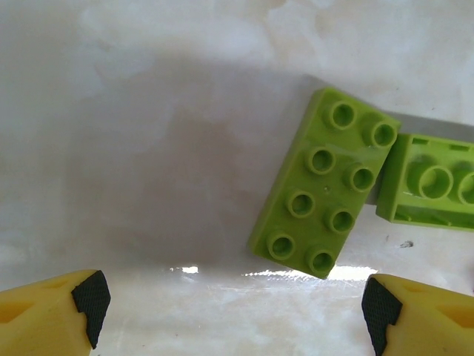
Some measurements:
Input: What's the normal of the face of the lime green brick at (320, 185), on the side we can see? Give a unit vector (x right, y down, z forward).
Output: x=0.08, y=0.14, z=-0.99
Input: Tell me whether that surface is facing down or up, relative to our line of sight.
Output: down
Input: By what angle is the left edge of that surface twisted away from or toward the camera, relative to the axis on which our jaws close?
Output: toward the camera by 4 degrees
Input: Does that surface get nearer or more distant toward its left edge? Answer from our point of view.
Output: nearer
